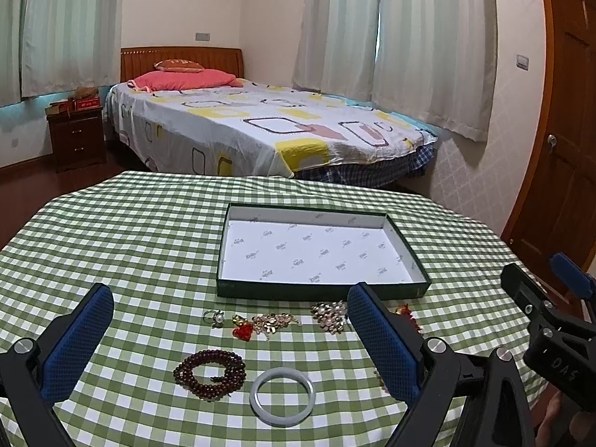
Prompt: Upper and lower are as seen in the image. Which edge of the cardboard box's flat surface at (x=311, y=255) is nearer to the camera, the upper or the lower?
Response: lower

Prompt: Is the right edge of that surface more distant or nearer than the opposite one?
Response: more distant

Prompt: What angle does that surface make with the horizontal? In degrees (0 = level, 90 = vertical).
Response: 0 degrees

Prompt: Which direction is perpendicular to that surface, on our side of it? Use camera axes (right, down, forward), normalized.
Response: x=0.16, y=-0.84, z=-0.52

